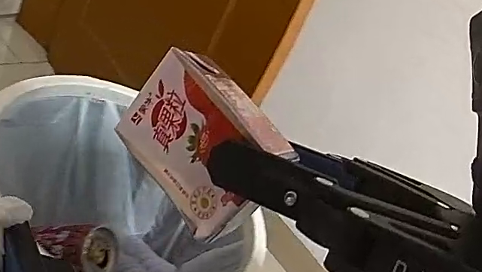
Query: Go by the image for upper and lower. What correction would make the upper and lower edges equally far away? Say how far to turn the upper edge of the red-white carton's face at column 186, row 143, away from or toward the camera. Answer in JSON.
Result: {"turn": "away", "degrees": 3}
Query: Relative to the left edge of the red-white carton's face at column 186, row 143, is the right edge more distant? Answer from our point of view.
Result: nope
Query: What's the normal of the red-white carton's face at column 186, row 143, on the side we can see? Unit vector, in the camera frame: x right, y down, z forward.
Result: [-0.33, 0.04, -0.94]
